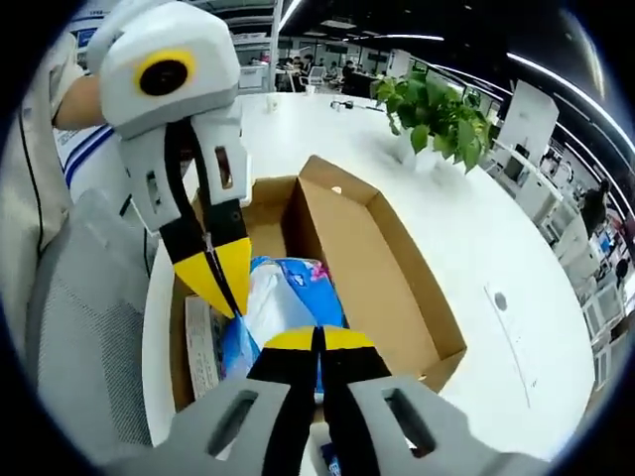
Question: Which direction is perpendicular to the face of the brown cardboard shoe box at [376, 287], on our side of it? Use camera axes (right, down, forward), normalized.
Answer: (0.58, -0.62, -0.53)

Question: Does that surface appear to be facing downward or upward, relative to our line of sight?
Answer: up

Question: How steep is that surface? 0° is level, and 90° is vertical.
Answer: 30°

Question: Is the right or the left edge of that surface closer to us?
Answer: the left edge

